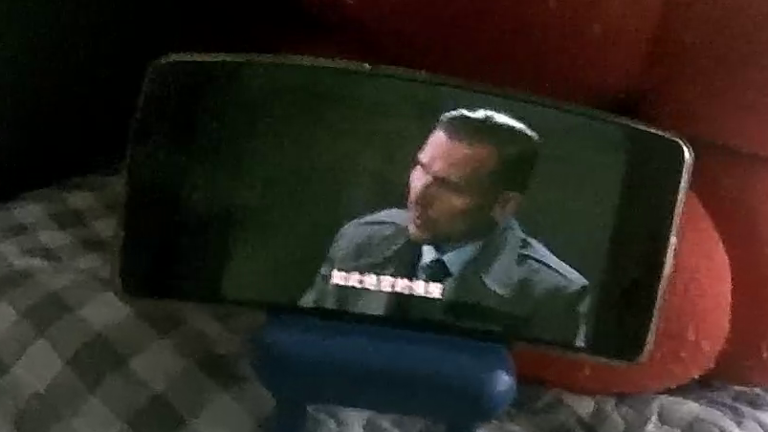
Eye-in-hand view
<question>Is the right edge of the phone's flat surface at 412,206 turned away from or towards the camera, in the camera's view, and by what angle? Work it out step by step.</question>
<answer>Normal (right, down, forward): (0.02, -0.08, -1.00)
Result: Away from the camera by 4 degrees</answer>
